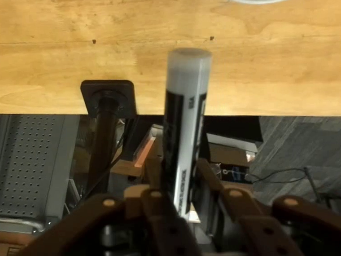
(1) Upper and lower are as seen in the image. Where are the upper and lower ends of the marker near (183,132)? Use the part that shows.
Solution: (192,48) and (173,215)
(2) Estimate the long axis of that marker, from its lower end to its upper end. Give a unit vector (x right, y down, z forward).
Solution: x=0.08, y=-0.91, z=-0.41
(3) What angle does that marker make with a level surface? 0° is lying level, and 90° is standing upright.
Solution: 31°
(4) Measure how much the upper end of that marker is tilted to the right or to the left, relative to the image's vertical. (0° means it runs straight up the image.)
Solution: 6° right
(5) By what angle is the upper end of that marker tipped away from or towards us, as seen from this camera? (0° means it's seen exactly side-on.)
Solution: 26° towards
